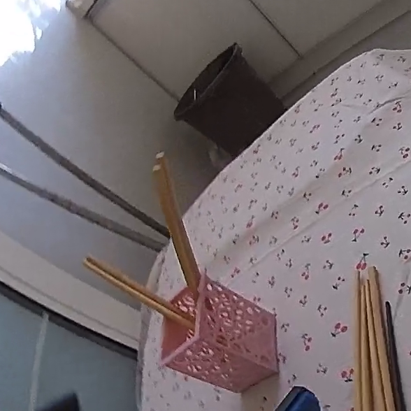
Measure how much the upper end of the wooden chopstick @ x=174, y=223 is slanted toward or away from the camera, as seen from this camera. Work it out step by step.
Ends: upper x=156, y=154; lower x=198, y=290
Axis, lower to upper (right, down, forward): (-0.29, -0.91, -0.32)
Result: 20 degrees toward the camera.
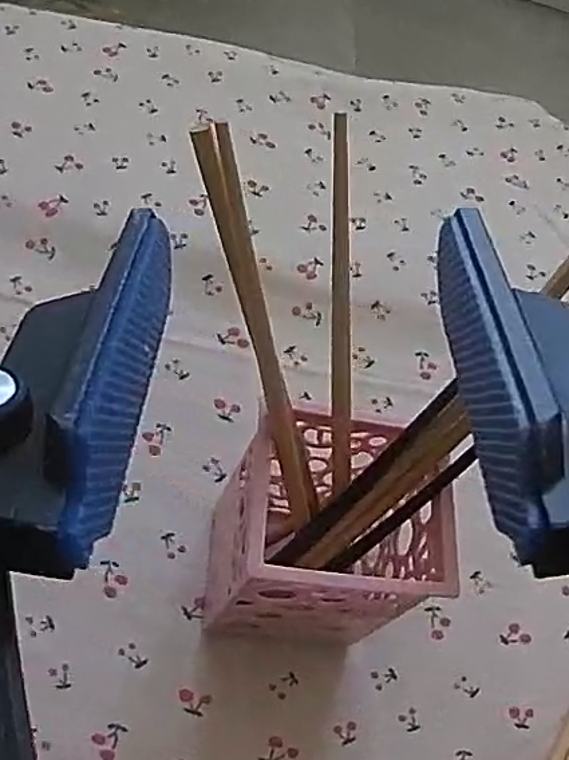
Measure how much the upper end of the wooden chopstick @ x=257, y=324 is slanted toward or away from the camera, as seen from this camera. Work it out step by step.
Ends: upper x=209, y=125; lower x=310, y=521
Axis, lower to upper (right, down, forward): (-0.20, -0.83, -0.51)
Result: 29 degrees toward the camera.
